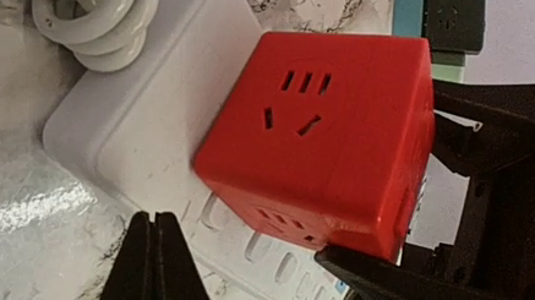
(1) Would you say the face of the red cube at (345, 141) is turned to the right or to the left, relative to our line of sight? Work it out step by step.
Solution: Normal (right, down, forward): [-0.31, -0.46, -0.83]
Result: To the left
